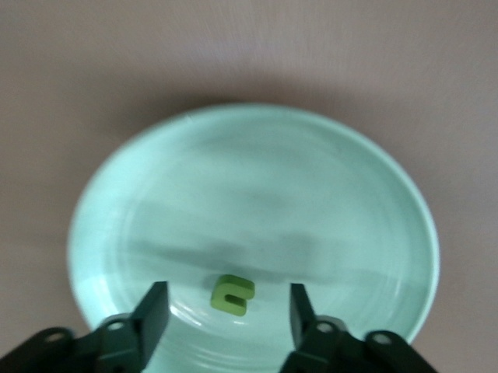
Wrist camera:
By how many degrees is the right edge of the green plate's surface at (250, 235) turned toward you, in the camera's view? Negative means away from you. 2
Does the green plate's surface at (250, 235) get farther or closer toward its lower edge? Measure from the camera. Farther
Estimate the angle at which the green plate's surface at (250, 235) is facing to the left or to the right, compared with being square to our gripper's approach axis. 3 degrees left
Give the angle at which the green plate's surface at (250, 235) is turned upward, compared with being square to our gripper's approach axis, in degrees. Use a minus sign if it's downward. -14
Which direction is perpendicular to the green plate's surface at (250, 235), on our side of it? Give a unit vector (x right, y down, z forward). x=-0.04, y=0.34, z=-0.94
